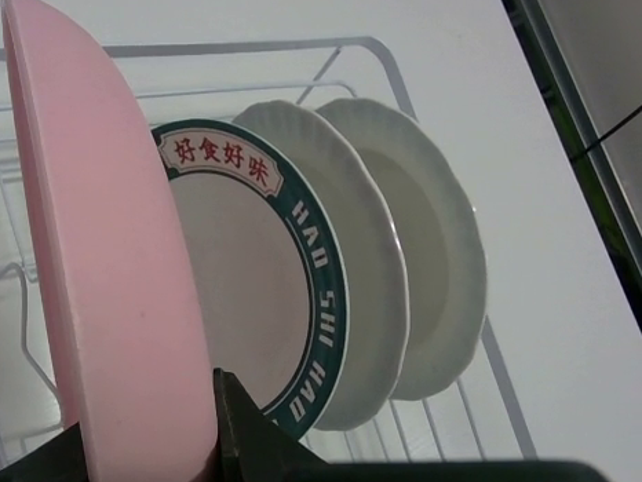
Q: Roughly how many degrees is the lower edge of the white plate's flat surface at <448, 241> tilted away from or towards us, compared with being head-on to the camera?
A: Away by 18°
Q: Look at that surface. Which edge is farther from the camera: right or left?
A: Left
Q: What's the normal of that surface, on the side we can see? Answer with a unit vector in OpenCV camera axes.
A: (-0.76, 0.24, -0.60)
